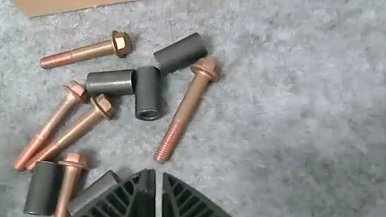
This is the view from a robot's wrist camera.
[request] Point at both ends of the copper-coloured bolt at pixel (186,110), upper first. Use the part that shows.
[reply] (212,58) and (160,162)
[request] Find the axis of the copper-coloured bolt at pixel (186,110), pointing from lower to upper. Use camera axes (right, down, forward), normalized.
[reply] x=0.44, y=-0.88, z=0.21
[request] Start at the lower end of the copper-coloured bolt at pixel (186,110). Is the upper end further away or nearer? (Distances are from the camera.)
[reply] further away
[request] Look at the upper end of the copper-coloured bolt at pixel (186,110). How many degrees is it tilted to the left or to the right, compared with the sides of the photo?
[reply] right by 27 degrees
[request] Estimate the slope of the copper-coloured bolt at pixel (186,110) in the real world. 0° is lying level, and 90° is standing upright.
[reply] 5 degrees
